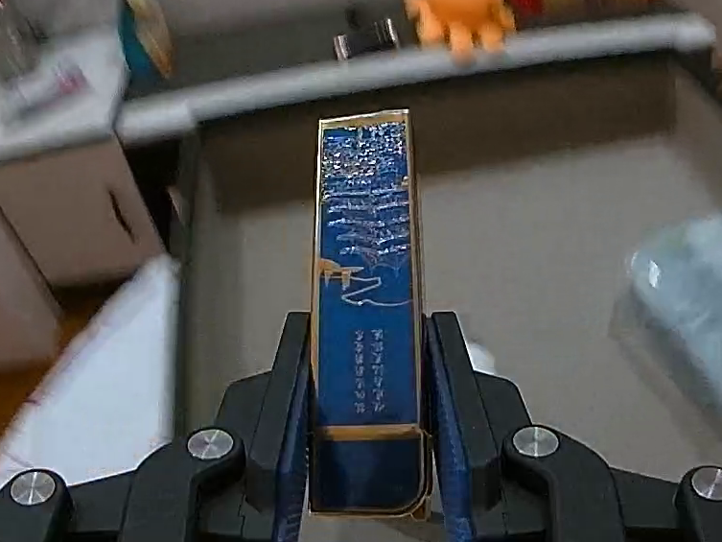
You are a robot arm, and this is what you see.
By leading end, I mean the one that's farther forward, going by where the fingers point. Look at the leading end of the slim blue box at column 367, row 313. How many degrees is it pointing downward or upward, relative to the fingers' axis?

45° upward.

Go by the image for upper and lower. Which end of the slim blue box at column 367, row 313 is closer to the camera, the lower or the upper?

The lower end.

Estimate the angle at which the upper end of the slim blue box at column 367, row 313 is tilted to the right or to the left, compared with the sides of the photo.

0°.

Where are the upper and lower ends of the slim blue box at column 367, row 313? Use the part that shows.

column 365, row 110 and column 368, row 515

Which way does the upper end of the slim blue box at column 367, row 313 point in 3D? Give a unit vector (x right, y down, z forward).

(0.00, -0.94, 0.35)

